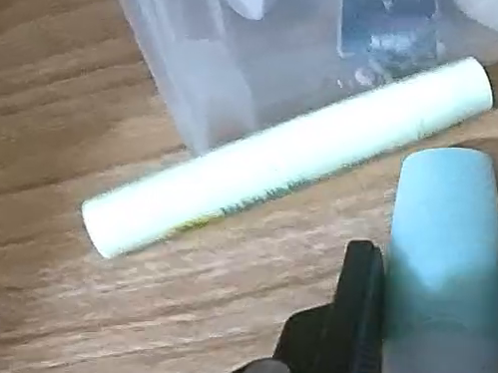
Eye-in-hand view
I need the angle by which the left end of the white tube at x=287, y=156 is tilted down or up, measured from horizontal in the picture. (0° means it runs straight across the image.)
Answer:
22 deg down
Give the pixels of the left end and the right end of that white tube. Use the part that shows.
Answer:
x=88, y=236 and x=487, y=76
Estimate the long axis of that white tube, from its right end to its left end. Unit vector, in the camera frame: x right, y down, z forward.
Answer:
x=-0.93, y=0.37, z=0.02
